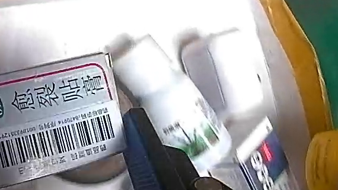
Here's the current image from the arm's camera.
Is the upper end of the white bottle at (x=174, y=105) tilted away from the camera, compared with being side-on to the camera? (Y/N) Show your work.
Ends: upper (x=126, y=48); lower (x=221, y=162)
Axis, lower to upper (right, down, forward): (-0.64, -0.76, -0.13)
Result: N
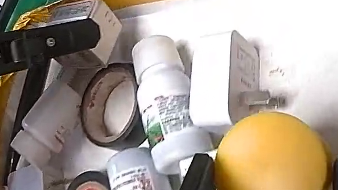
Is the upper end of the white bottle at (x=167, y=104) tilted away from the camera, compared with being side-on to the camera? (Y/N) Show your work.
Ends: upper (x=153, y=35); lower (x=184, y=171)
Axis, lower to upper (right, down, forward): (-0.19, -0.83, 0.53)
Result: Y
